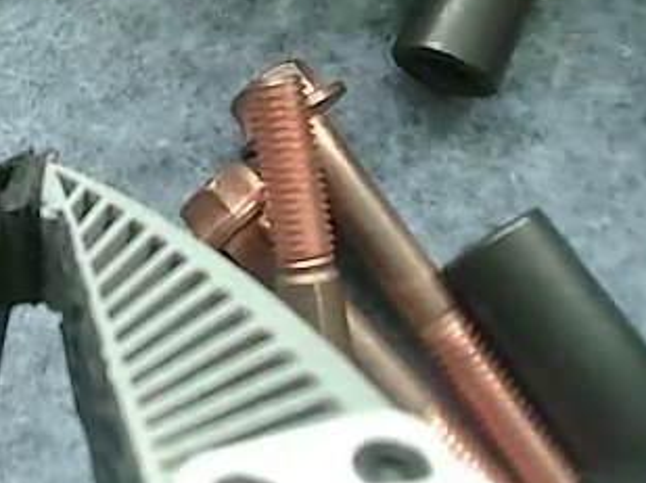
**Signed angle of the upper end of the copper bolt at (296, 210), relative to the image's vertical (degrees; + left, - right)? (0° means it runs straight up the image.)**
13

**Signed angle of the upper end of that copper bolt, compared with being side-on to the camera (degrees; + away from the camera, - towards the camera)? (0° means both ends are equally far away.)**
-4

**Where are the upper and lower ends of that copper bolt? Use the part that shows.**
(267, 76) and (328, 352)

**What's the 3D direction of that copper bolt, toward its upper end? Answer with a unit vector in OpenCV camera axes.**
x=-0.19, y=-0.98, z=-0.10

